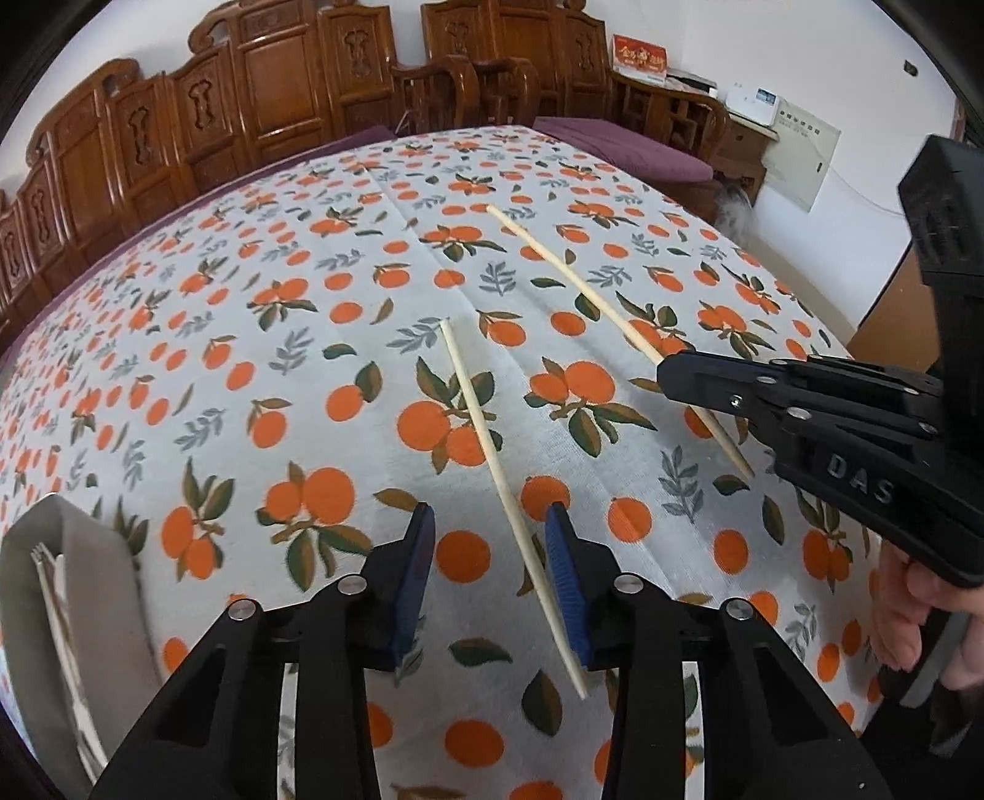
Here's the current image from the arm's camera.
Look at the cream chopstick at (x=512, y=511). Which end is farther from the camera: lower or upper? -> upper
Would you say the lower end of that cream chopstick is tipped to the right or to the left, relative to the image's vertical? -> right
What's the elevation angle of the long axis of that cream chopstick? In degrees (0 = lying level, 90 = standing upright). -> 0 deg
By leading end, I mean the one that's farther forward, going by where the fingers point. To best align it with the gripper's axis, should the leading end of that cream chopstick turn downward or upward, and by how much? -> turn it down by 42 deg
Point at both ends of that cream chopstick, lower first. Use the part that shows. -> (x=584, y=698) and (x=441, y=320)
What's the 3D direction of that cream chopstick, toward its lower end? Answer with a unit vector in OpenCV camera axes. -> [0.32, 0.77, -0.55]
